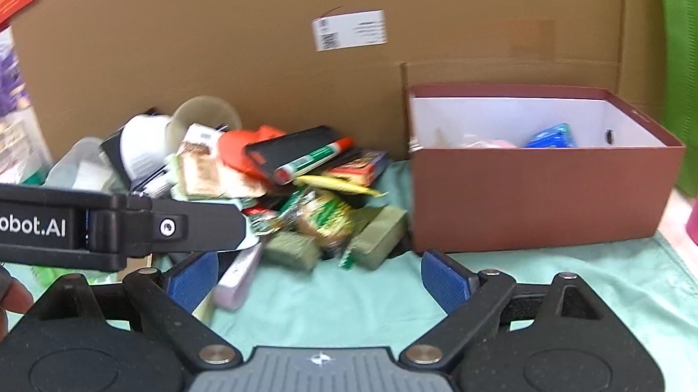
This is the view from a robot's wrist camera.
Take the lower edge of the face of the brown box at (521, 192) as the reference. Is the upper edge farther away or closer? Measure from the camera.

Closer.

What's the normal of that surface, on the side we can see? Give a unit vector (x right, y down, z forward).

(-0.14, 0.57, -0.81)

